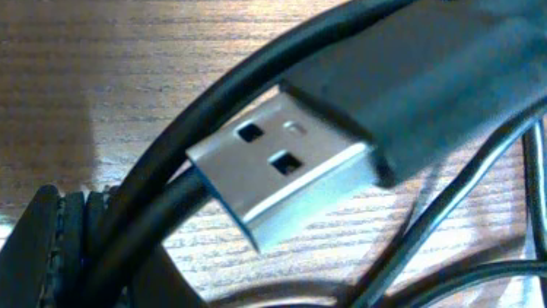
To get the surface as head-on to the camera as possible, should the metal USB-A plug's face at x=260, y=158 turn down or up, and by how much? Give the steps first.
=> Normal (right, down, forward): (-0.11, -0.59, -0.80)
Result: turn it down by 36 degrees
